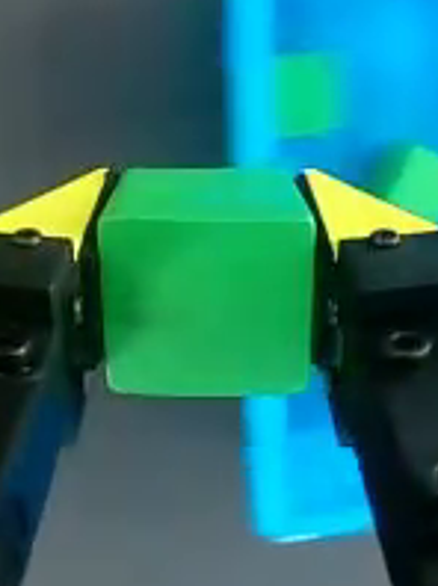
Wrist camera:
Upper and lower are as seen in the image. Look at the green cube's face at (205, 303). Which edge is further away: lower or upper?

The lower edge

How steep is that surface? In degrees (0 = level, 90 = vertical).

13°

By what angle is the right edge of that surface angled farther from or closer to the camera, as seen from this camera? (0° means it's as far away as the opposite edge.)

Closer to the camera by 2°

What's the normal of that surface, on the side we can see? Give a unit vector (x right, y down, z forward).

x=-0.01, y=0.43, z=-0.90

